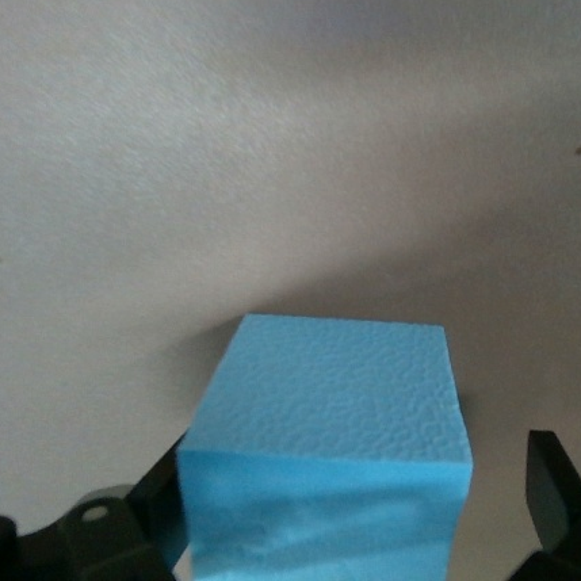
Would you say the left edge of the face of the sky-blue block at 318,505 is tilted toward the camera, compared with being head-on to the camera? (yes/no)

no

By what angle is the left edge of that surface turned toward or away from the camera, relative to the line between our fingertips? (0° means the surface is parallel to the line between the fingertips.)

1 degree toward

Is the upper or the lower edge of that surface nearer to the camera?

upper

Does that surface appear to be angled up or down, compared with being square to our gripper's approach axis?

down

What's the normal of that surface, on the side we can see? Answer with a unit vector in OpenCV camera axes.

(-0.18, 0.41, -0.89)

